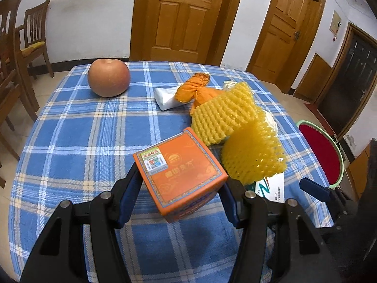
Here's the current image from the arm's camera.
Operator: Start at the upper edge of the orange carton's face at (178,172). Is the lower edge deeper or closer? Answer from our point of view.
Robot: Closer
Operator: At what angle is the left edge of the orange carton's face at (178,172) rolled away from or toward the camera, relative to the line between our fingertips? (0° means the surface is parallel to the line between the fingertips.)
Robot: Toward by 2 degrees
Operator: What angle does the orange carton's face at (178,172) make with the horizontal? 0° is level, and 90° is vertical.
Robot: 8 degrees
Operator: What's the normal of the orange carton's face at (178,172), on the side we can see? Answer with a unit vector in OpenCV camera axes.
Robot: x=0.09, y=-0.55, z=-0.83
